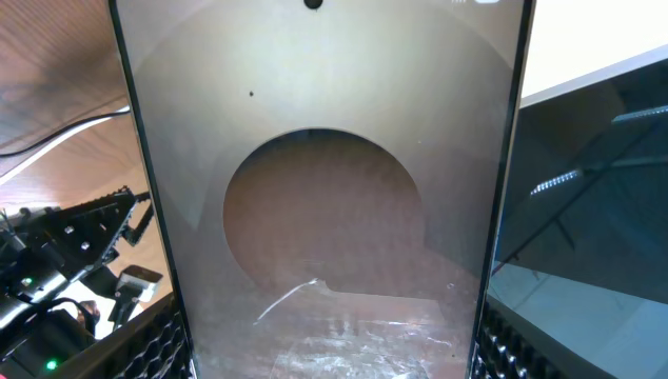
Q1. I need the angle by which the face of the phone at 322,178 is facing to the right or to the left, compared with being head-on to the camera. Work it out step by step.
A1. Normal (right, down, forward): [-0.07, 0.31, -0.95]
Result: 6° left

